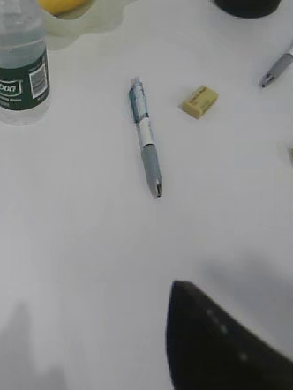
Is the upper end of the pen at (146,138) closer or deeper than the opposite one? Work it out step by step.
Ends: upper (133,78); lower (158,197)
Axis, lower to upper (right, down, forward): (-0.16, -0.85, 0.51)
Result: deeper
